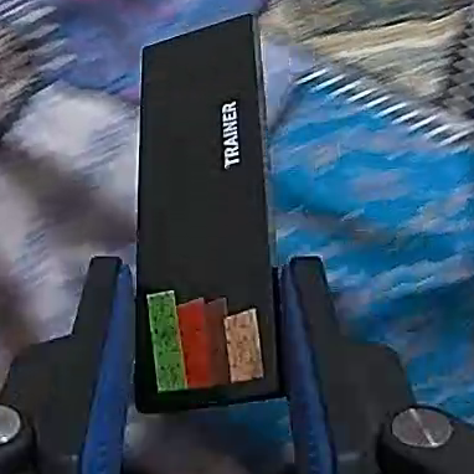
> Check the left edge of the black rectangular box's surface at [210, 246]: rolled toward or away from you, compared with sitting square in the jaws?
Away.
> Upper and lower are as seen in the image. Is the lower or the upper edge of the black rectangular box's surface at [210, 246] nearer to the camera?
Lower.
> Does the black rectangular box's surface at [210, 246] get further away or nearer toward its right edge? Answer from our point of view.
Nearer.
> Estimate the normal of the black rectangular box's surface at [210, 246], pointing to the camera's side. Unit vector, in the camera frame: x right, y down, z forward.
x=-0.24, y=-0.32, z=-0.92
